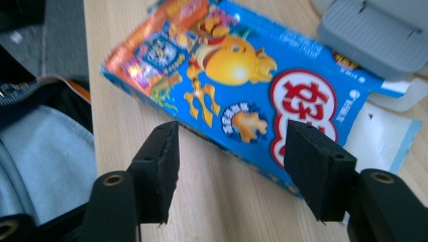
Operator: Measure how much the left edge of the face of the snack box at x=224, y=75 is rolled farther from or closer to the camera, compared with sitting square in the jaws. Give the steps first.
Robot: Normal (right, down, forward): [0.08, -0.35, -0.93]
Line between the fingertips: [1.00, 0.01, 0.01]
Result: 4° closer
